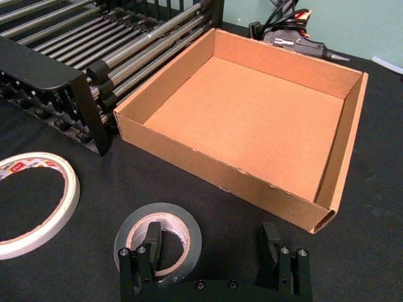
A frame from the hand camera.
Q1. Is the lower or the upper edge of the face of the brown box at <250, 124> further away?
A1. upper

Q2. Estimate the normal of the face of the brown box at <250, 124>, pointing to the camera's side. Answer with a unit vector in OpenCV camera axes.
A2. (0.03, -0.64, -0.77)

